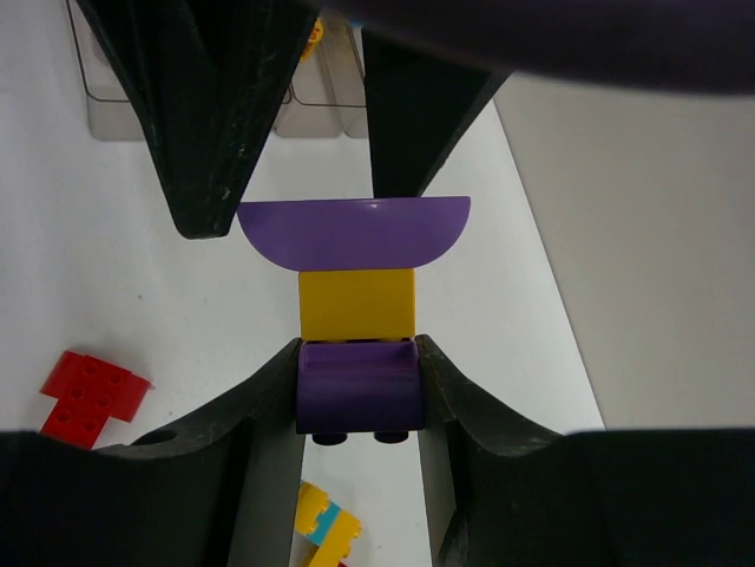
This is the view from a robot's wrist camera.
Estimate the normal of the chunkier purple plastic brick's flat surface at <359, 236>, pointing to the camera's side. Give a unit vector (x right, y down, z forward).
[0.05, 0.09, -0.99]

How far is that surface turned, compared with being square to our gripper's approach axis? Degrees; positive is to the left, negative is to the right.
-5

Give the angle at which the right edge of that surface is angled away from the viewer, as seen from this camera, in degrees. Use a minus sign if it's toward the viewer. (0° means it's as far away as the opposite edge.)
1

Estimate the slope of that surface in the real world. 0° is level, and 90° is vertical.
33°

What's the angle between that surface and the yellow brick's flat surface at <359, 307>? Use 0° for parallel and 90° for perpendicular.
1°

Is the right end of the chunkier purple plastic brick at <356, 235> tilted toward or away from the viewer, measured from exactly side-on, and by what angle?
0°

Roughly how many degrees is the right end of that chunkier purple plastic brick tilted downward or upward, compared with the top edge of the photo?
1° upward

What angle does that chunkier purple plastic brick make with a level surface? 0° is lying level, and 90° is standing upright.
27°

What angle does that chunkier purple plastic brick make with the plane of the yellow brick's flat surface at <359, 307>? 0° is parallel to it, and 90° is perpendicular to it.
0°

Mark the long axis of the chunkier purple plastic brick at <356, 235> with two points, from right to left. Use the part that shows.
<470, 232> and <239, 238>

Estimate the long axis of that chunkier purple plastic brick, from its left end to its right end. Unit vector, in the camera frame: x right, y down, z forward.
[1.00, -0.03, 0.05]

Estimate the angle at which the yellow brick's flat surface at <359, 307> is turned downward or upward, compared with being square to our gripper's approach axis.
44° upward

